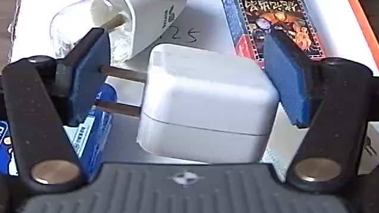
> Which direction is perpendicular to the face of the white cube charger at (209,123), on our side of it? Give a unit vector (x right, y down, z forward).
(-0.06, 0.46, -0.89)
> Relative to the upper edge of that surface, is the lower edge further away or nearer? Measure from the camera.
Further away.
